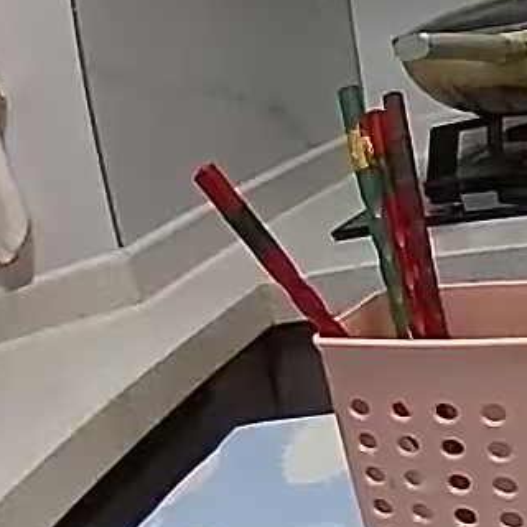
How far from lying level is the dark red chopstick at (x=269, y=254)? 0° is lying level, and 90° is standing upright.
66°.

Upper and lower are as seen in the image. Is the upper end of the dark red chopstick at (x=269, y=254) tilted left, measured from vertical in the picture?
Yes.

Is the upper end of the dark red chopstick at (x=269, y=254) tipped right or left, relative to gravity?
Left.

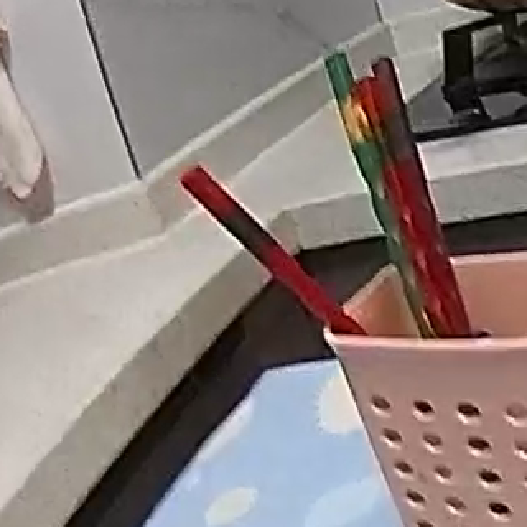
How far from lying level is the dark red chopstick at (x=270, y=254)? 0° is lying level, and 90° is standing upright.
67°.

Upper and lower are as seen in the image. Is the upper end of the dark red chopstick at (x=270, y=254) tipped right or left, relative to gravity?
Left.

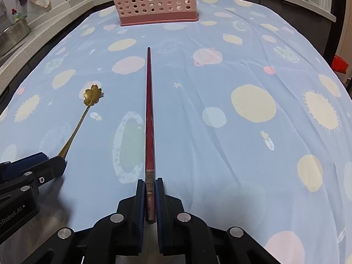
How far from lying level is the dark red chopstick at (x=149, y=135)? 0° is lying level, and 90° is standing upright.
2°.

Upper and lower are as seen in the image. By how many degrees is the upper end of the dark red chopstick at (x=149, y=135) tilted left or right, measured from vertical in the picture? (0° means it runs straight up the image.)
Left by 1°.

